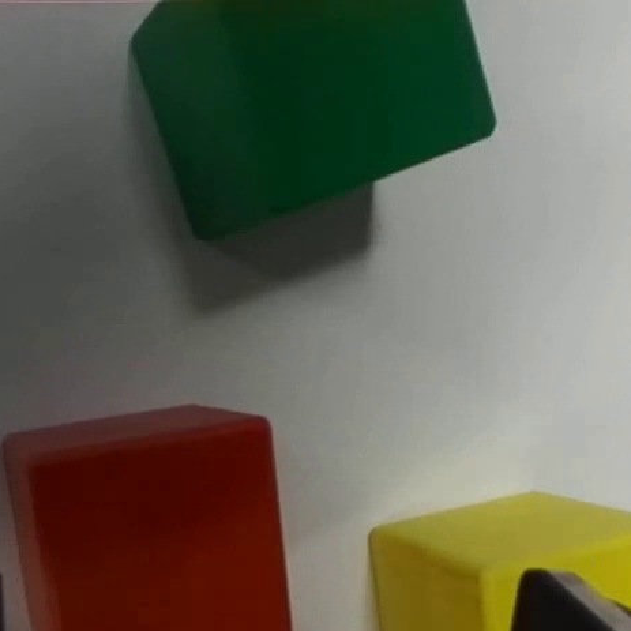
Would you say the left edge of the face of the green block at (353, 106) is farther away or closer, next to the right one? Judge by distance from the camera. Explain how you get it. Normal (right, down, forward): x=0.41, y=0.03, z=-0.91
Result: Closer.
